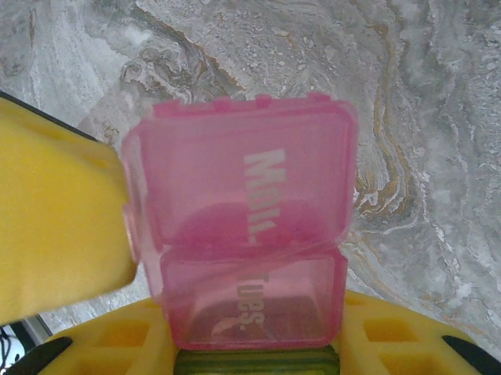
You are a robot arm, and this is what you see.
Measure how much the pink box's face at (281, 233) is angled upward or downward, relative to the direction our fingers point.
up by 12 degrees
